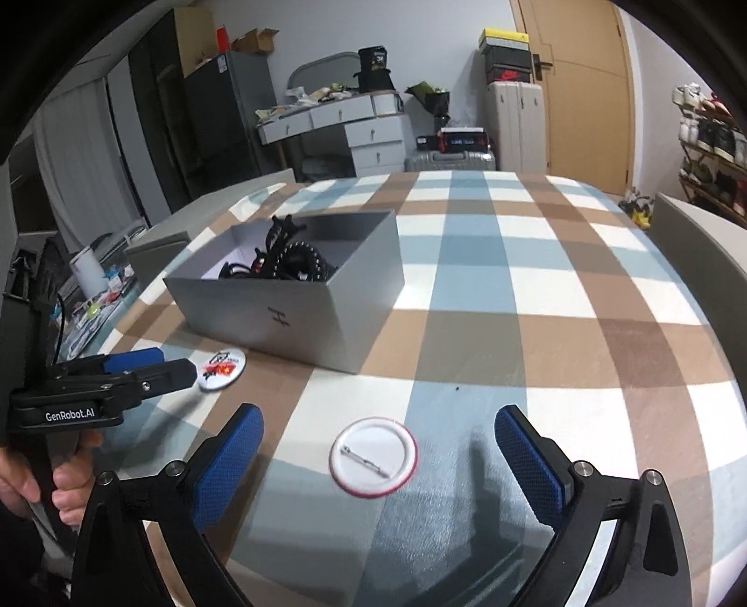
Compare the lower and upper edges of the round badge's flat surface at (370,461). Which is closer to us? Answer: Lower.
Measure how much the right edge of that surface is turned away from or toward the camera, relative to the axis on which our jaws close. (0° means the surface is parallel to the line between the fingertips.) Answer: Toward by 8°.
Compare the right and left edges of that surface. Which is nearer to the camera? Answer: Right.
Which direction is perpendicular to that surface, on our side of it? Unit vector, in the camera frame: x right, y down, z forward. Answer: [-0.15, -0.79, -0.59]
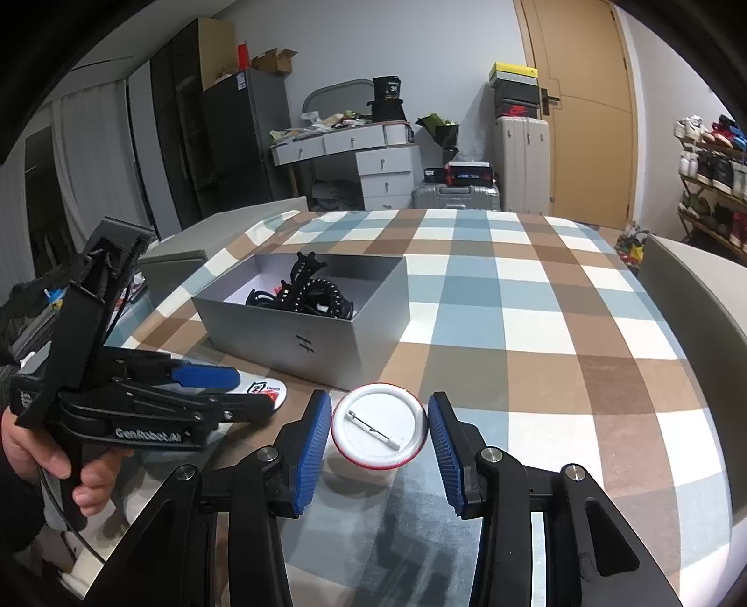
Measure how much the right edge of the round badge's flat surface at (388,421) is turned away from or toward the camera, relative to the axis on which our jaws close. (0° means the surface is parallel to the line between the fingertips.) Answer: Toward by 3°.
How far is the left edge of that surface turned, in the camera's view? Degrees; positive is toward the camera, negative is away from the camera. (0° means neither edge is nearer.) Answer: -1
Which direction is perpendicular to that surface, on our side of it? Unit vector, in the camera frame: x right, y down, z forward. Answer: [-0.06, -0.71, -0.70]
